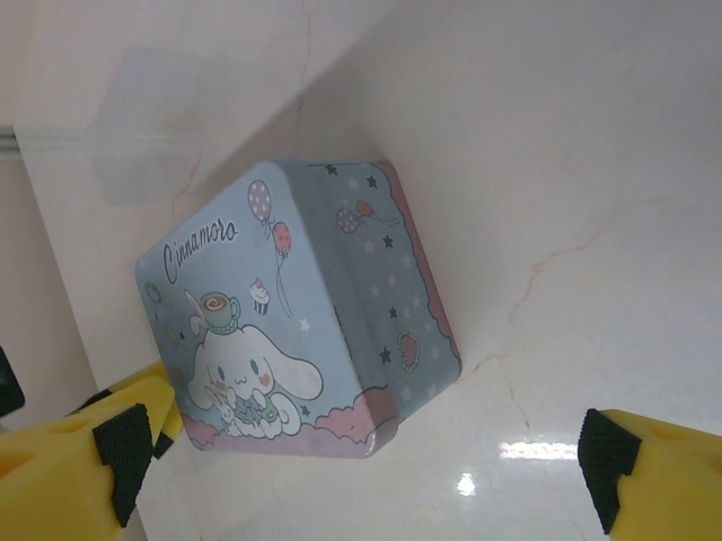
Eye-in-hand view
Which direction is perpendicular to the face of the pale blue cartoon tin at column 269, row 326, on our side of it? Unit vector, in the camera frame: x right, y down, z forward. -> x=-0.63, y=0.20, z=-0.75
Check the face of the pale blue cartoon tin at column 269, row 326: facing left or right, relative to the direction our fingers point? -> Left
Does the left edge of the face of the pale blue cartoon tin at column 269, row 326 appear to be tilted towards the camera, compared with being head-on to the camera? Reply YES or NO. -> NO
